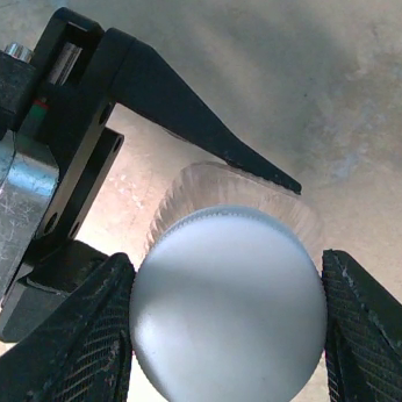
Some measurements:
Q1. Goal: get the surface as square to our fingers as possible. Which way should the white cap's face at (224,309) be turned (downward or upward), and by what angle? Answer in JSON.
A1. {"turn": "down", "degrees": 41}

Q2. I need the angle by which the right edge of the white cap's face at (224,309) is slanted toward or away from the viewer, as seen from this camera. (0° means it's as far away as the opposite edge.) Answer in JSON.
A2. {"direction": "none", "degrees": 0}

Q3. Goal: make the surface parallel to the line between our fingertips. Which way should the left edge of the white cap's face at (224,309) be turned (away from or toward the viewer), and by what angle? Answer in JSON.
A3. {"turn": "away", "degrees": 1}

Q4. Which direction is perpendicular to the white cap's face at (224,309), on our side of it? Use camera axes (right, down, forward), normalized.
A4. x=-0.05, y=-0.06, z=-1.00

